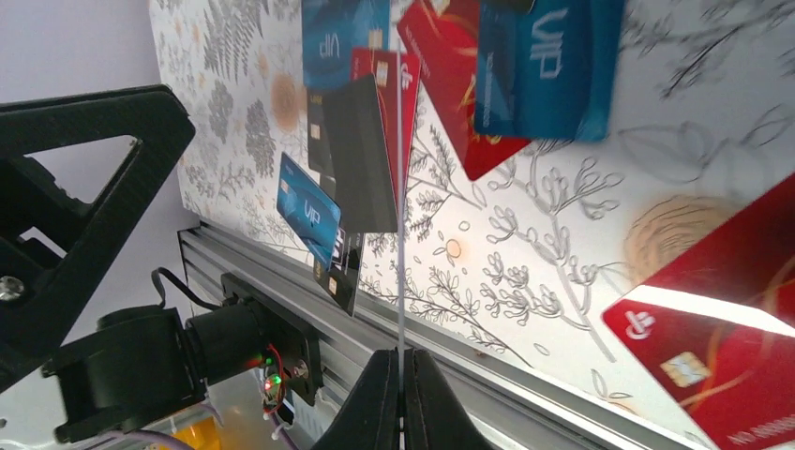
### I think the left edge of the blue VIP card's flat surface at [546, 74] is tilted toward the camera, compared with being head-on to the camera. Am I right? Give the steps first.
Normal (right, down, forward): x=-0.74, y=0.20, z=-0.64
Result: No.

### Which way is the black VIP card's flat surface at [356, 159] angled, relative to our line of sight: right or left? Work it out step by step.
Normal (right, down, forward): x=-0.75, y=0.19, z=-0.63
Result: Left.

